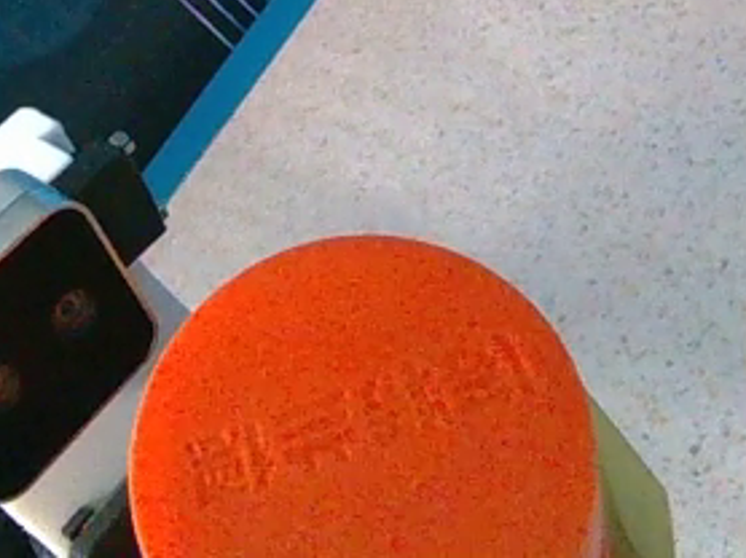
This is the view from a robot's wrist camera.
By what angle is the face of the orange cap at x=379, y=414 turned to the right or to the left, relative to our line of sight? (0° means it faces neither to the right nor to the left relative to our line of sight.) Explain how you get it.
Normal (right, down, forward): [-0.11, -0.56, -0.82]
Result: 7 deg to the left
